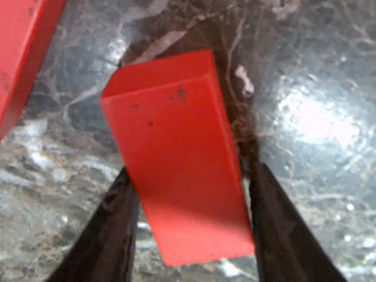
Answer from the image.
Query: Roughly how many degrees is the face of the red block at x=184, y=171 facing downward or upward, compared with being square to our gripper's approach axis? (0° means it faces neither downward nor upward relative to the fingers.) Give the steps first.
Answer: Normal (right, down, forward): x=-0.06, y=0.66, z=-0.75
Fingers: x=0.01, y=-0.75, z=0.66
Result: up by 7 degrees
